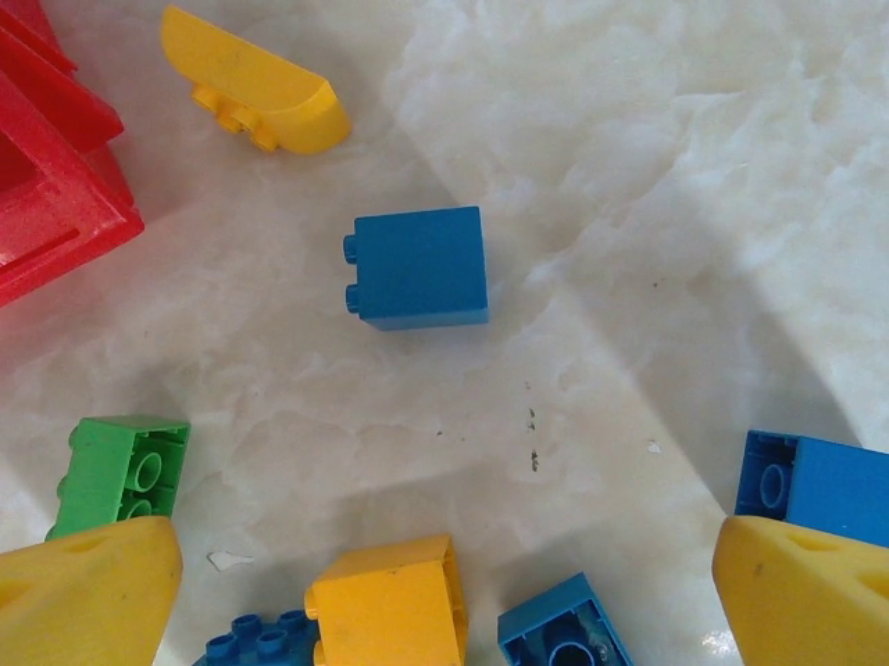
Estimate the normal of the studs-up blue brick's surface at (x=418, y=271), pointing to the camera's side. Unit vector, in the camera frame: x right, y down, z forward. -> [-0.10, -0.10, -0.99]
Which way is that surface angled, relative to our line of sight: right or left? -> Left
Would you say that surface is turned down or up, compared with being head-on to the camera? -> Up
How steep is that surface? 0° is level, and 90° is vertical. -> 1 degree
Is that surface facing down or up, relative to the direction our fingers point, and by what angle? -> 31 degrees up
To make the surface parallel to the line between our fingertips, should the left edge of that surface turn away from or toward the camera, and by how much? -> Turn it 6 degrees toward the camera
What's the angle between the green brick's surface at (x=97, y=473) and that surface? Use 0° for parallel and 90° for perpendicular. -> 2 degrees
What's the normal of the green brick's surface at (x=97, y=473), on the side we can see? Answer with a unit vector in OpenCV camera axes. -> [-0.07, -0.12, -0.99]
